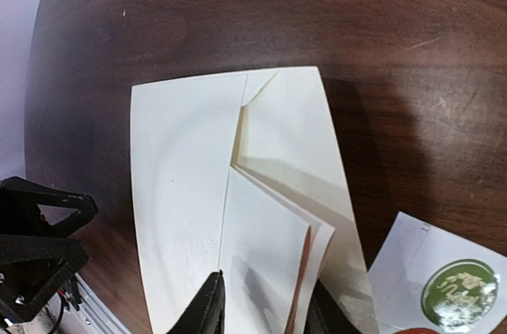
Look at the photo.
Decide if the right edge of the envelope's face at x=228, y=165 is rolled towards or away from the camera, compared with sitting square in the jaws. Towards the camera.
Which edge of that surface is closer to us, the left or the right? The right edge.
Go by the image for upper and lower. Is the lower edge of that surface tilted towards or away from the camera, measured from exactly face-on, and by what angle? 6 deg away from the camera.
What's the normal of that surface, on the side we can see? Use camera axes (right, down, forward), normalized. (-0.56, 0.10, -0.83)
